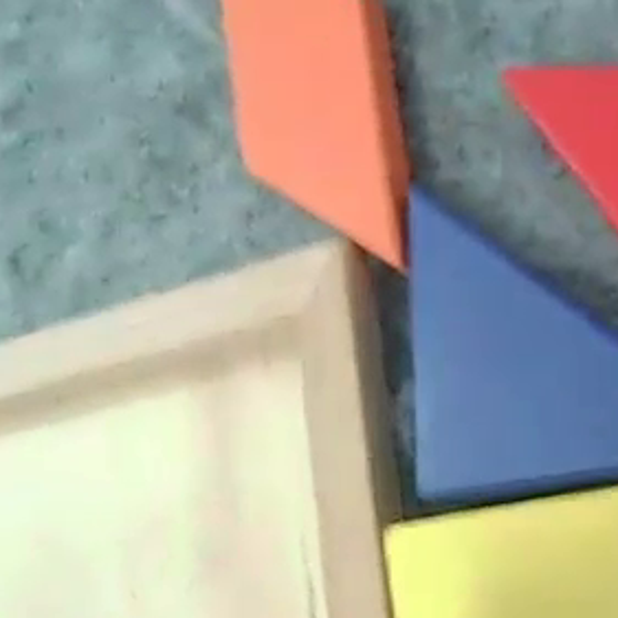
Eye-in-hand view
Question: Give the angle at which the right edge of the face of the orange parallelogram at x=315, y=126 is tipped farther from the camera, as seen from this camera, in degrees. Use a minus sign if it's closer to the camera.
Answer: -38

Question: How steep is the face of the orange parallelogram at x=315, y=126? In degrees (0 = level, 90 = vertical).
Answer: 4°

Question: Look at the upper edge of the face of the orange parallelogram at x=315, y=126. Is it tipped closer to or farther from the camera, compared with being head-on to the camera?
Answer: Farther from the camera

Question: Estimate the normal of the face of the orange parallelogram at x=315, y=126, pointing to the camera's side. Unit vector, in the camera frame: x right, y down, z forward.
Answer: x=-0.58, y=-0.27, z=-0.77

